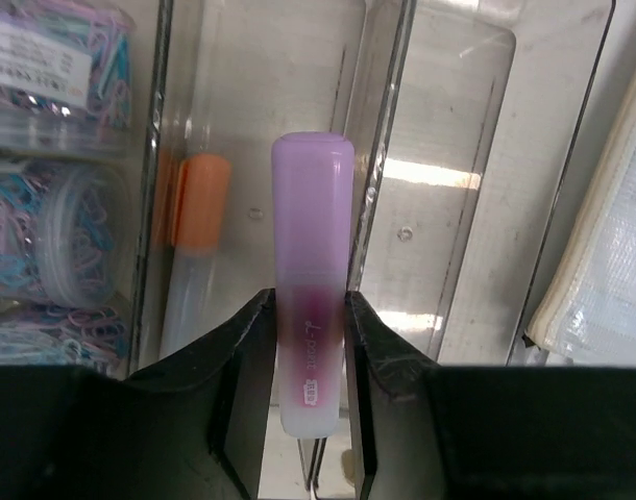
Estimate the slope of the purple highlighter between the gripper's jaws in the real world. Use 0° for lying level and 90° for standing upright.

12°.

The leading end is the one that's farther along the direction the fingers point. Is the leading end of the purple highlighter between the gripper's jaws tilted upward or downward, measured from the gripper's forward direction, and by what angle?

Up by 65°.

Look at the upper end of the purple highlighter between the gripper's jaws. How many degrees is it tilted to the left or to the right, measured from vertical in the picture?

0°.

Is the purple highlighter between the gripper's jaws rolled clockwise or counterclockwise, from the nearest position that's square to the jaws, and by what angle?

CW by 2°.

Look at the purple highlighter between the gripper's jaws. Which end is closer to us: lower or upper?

Upper.

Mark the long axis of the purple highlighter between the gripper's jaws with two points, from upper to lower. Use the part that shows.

(312, 132) and (310, 438)

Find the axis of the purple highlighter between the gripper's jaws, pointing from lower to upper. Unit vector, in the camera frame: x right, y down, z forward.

[0.01, -0.90, -0.43]

